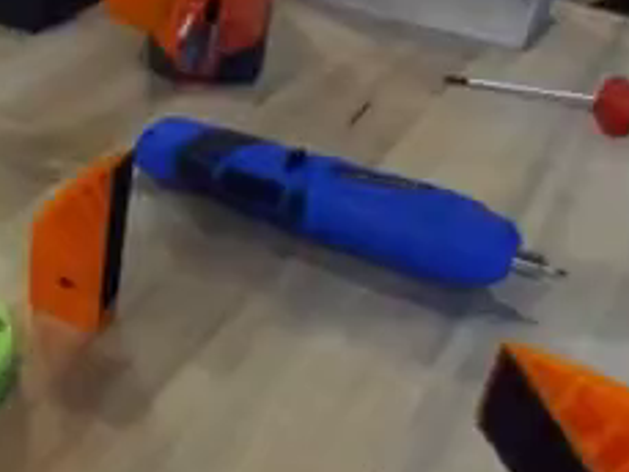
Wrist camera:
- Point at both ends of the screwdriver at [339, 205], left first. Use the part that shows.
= [138, 136] and [561, 280]
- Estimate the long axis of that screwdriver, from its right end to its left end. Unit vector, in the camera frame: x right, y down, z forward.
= x=-0.90, y=-0.35, z=0.25
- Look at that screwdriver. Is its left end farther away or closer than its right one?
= Farther away.
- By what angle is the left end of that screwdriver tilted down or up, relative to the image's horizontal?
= Up by 19°.
